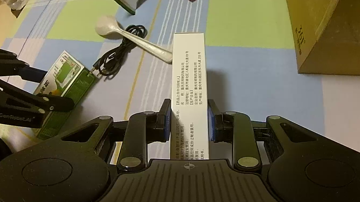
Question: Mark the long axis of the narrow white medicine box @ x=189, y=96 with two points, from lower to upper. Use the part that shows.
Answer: x=190, y=159 and x=188, y=32

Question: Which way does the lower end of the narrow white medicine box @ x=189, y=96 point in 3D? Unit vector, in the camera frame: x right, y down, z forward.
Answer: (0.00, 0.96, -0.27)

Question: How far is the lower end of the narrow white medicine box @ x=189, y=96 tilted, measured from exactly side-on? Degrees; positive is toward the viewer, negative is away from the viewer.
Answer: 19

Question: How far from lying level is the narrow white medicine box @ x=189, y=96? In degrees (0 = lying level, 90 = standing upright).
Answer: 2 degrees

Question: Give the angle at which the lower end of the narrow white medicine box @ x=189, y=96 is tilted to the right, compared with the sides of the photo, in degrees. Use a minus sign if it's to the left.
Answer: 1

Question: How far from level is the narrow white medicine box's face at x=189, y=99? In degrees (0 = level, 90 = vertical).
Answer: 6 degrees

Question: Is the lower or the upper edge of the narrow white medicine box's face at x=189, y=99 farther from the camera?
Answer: the upper edge

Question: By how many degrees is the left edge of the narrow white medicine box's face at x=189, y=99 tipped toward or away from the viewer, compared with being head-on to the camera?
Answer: away from the viewer by 3 degrees

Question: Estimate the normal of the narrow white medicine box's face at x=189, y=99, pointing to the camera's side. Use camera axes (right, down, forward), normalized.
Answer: (-0.09, -0.26, -0.96)

